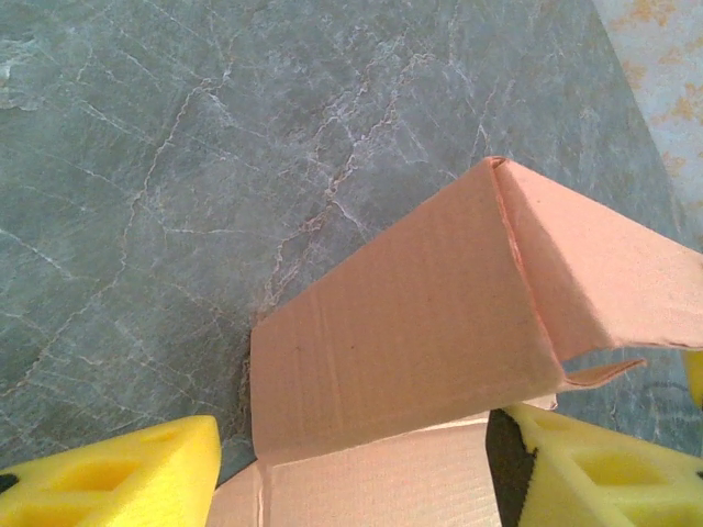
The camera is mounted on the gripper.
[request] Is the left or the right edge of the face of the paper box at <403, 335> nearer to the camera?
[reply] Right
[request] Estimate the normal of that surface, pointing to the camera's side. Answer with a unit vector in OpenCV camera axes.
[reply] [-0.79, -0.15, -0.59]
